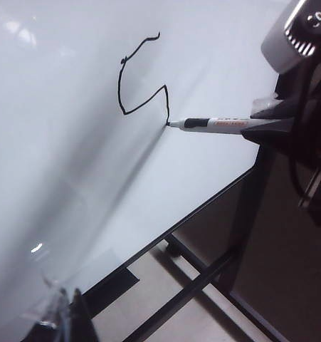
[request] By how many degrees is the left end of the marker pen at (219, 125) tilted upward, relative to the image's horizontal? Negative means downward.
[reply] -1
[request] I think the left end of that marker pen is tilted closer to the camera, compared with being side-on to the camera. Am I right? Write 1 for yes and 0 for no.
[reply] 0
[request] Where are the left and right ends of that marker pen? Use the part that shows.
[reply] (168, 125) and (277, 124)
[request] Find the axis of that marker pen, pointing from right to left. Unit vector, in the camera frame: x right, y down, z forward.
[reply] x=-0.76, y=-0.10, z=0.65
